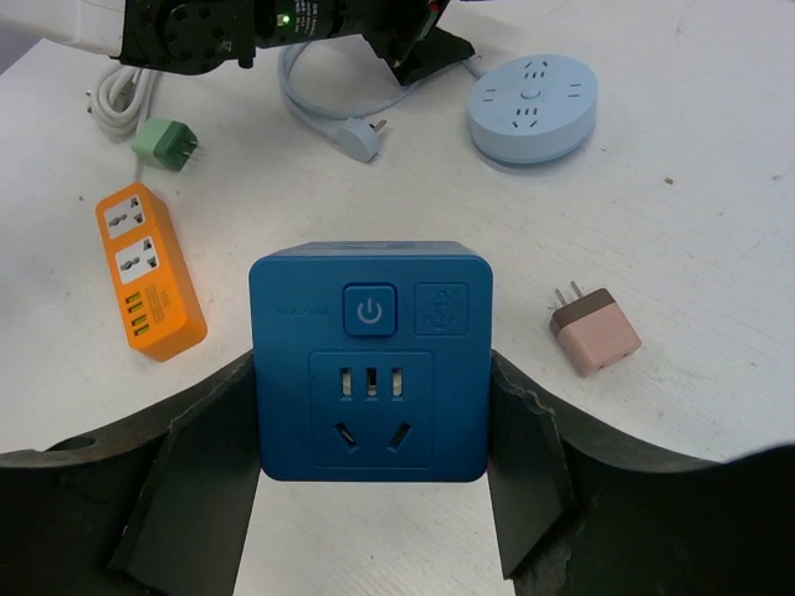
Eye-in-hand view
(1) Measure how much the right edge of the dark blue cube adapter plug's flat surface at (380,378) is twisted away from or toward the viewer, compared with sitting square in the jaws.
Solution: toward by 2°
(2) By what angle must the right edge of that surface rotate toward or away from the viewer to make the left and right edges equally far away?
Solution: turn it away from the viewer by 4°
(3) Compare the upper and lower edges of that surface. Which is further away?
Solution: lower
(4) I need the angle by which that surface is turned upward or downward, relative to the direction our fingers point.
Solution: up by 41°
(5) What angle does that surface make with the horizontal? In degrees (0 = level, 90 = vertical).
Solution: 34°
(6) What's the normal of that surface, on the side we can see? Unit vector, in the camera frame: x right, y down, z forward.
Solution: (-0.03, 0.15, -0.99)
